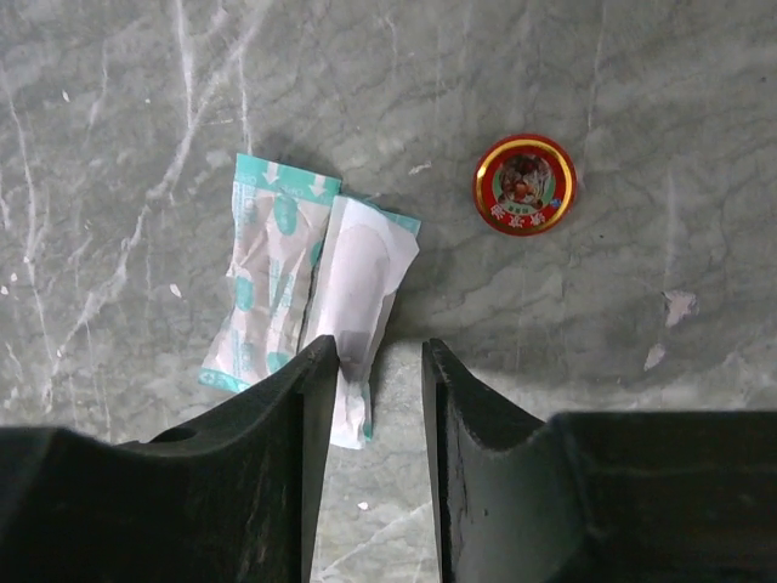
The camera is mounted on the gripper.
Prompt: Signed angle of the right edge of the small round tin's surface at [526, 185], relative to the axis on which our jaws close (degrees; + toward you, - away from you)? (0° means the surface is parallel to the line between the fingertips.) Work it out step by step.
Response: Normal (right, down, forward): [-0.28, 0.31, -0.91]
Line between the fingertips: [1.00, 0.01, -0.02]
Result: 15

